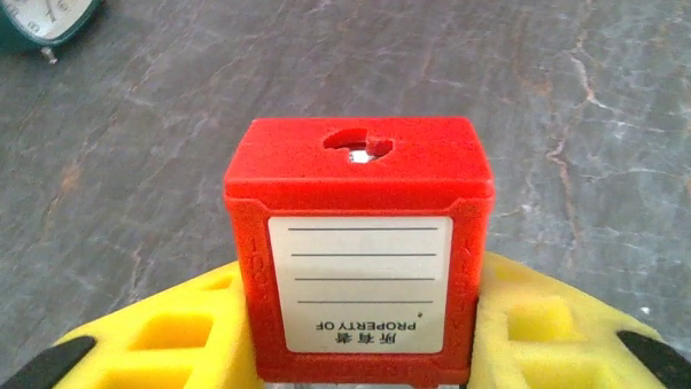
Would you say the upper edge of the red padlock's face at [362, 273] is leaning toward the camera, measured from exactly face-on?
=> yes
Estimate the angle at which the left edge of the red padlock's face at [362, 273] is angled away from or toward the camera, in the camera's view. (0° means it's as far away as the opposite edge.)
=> 3 degrees away
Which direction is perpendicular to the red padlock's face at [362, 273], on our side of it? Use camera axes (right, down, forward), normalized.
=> x=-0.07, y=0.50, z=-0.86
